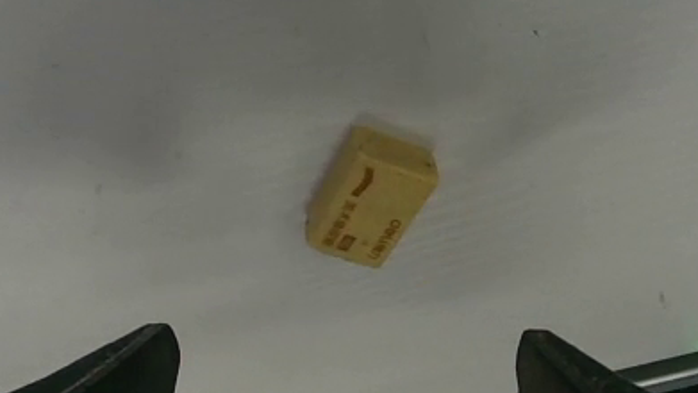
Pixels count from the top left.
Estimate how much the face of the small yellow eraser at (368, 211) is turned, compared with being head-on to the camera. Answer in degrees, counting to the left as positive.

-5

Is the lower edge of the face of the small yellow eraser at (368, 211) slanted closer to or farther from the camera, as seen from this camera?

farther

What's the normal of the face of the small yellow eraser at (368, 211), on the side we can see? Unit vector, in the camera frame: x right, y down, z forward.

(0.05, 0.62, -0.78)

